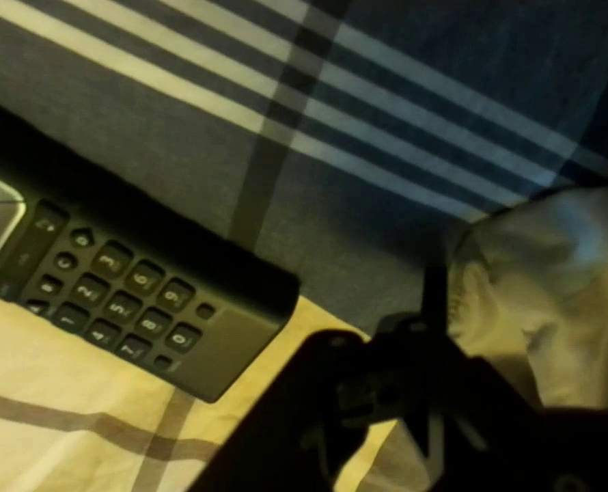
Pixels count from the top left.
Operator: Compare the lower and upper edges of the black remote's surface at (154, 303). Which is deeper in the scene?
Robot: the lower edge
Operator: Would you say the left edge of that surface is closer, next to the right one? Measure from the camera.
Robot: nope
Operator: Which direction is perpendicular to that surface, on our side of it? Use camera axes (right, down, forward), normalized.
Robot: (-0.12, 0.42, -0.90)
